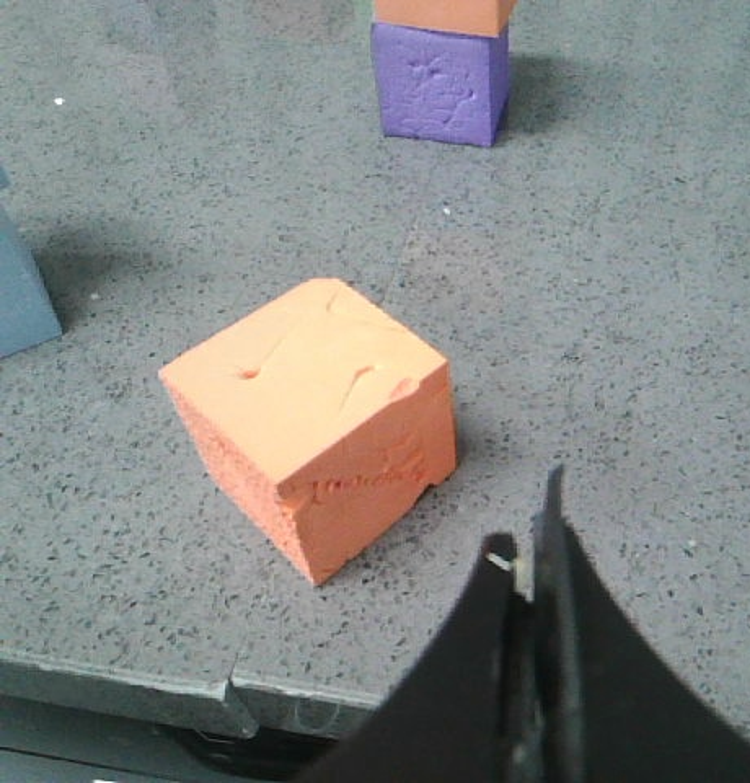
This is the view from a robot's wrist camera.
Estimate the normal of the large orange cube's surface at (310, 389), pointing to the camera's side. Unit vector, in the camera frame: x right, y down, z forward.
(-0.12, -0.64, -0.76)

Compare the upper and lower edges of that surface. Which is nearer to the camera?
lower

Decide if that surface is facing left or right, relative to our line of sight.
left

